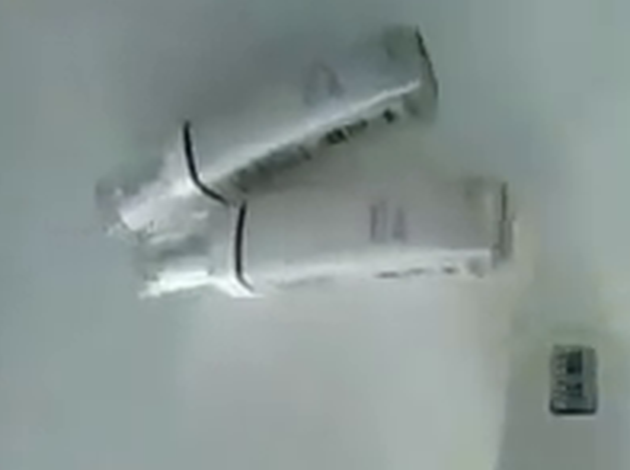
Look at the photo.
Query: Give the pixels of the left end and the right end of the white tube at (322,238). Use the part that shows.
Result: (139,273) and (509,220)
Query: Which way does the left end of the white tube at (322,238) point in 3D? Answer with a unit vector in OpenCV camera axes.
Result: (-0.93, 0.11, 0.36)
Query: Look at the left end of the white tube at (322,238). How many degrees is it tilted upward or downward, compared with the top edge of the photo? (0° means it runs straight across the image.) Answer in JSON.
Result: {"direction": "down", "degrees": 8}
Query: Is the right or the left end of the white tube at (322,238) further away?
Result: The left end
